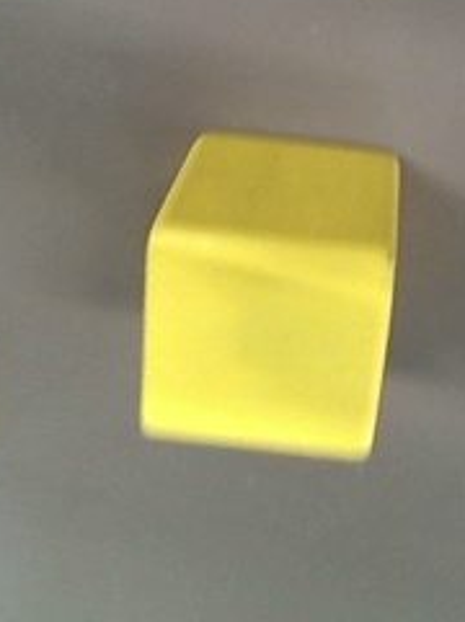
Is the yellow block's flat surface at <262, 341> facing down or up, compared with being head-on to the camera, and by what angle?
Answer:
down by 34°
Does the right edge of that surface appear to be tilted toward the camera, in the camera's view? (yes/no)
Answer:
yes
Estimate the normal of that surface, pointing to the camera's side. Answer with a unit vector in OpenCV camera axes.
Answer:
x=-0.16, y=0.53, z=-0.83
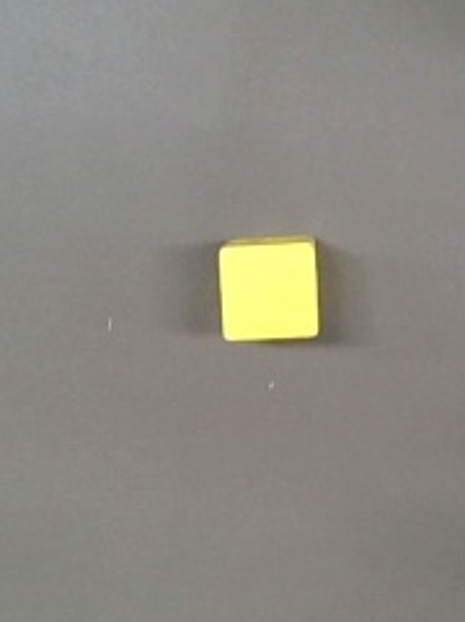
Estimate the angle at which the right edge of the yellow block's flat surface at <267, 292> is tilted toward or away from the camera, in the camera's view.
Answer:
toward by 3°
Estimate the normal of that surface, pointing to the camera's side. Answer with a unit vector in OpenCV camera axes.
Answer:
x=-0.09, y=0.09, z=-0.99
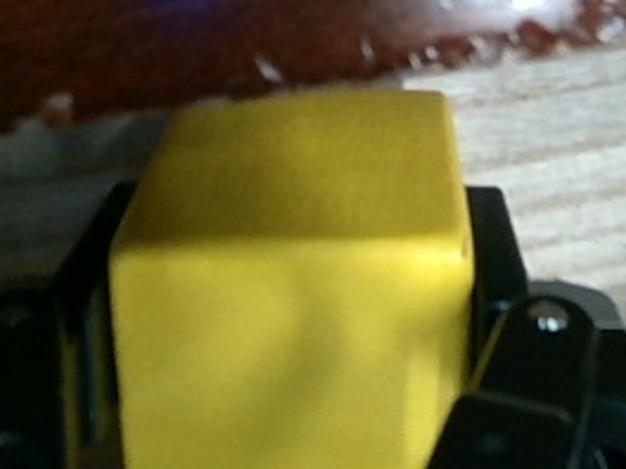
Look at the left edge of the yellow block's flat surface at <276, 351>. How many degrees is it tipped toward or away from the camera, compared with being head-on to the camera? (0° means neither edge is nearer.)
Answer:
away by 5°
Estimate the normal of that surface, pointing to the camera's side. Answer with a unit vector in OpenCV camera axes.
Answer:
x=-0.04, y=0.45, z=-0.89
